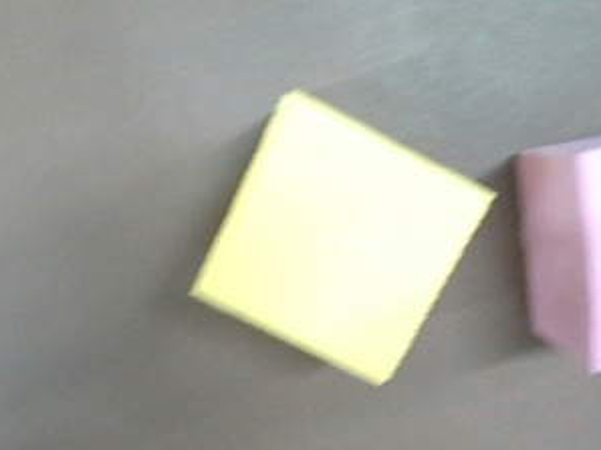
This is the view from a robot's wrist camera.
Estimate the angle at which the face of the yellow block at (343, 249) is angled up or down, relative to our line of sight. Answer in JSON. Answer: {"direction": "down", "degrees": 7}
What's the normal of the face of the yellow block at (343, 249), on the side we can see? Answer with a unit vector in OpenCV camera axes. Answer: x=0.03, y=0.10, z=-0.99
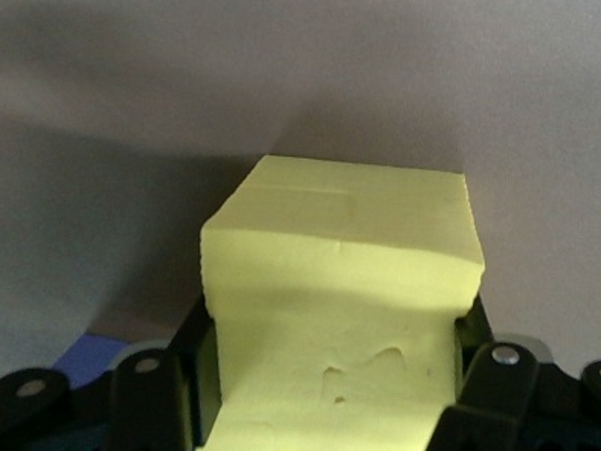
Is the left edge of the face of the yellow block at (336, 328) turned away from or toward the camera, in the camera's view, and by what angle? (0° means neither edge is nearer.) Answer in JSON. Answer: {"direction": "away", "degrees": 7}
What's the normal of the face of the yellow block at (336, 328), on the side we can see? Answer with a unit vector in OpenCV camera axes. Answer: x=-0.16, y=0.37, z=-0.91
